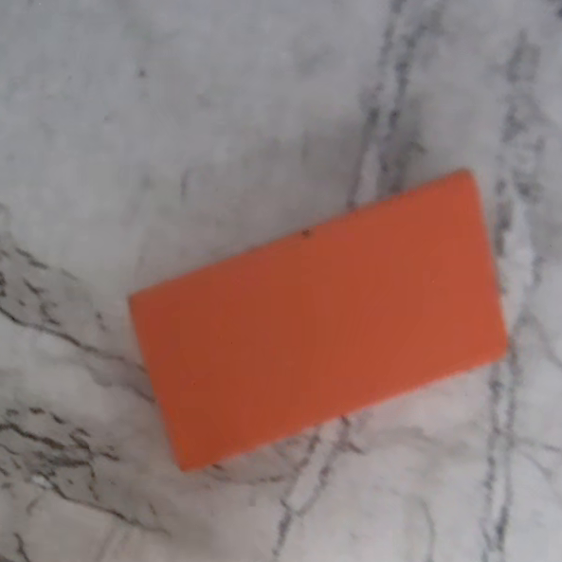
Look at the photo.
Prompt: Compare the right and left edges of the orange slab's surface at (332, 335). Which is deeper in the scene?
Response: Right.

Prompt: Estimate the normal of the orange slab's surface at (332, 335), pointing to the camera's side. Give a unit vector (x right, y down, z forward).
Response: x=0.23, y=-0.13, z=-0.97

